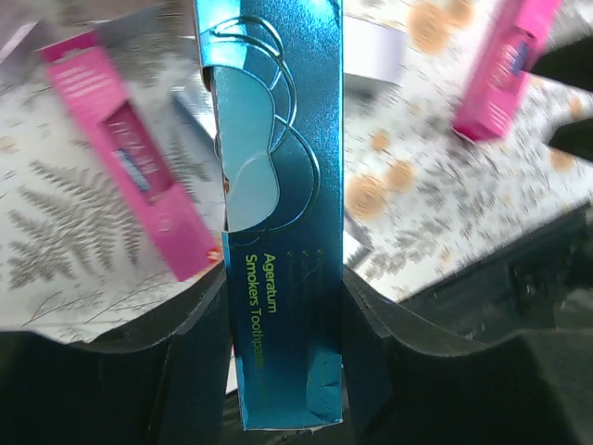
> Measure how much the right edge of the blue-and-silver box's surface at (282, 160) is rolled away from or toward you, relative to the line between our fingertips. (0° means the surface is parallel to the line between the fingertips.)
away by 6 deg
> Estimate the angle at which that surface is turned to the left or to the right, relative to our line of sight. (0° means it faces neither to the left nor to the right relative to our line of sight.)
right by 4 deg
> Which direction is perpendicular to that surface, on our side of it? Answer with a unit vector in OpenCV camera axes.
[0.11, 0.29, -0.95]
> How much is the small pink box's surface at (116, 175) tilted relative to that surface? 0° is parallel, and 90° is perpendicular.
18 deg
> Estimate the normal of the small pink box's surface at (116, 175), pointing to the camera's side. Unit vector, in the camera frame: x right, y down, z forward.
[0.34, 0.08, -0.94]
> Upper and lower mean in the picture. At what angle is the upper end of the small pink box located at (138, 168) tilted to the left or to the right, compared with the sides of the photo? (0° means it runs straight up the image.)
left by 31 deg
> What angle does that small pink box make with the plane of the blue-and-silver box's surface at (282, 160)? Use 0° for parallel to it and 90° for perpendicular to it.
5 deg
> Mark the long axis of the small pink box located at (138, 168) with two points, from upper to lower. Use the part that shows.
(63, 41) and (199, 271)
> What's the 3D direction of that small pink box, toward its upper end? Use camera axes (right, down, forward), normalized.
[-0.44, -0.87, -0.22]
